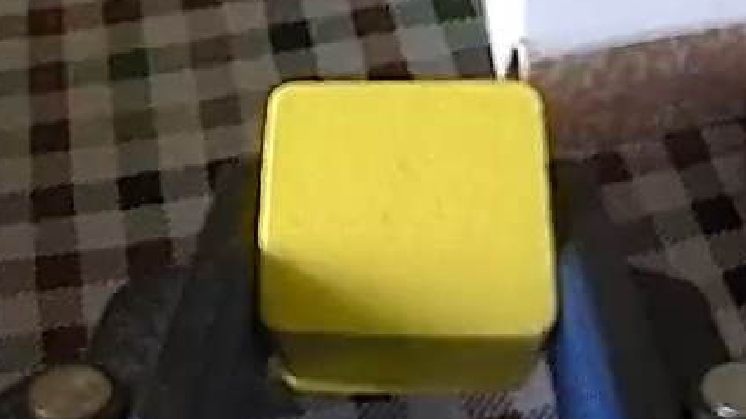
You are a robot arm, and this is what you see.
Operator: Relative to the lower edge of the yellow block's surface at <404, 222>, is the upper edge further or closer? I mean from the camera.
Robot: Further
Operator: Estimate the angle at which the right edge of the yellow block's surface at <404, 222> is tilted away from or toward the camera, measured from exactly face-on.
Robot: 2 deg toward the camera
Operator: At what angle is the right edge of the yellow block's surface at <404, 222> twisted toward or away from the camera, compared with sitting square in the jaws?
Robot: 3 deg toward the camera
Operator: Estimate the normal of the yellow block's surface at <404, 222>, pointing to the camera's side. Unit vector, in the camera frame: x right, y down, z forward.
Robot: (-0.07, -0.36, -0.93)
